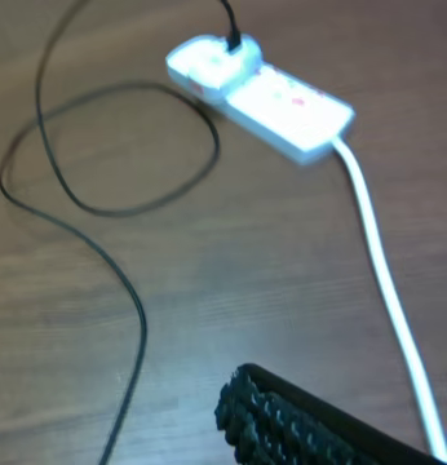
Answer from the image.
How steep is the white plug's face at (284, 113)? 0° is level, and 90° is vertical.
2 degrees
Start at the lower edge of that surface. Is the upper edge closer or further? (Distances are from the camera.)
Further
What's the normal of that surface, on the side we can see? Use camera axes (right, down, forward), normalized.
x=-0.02, y=-0.49, z=-0.87
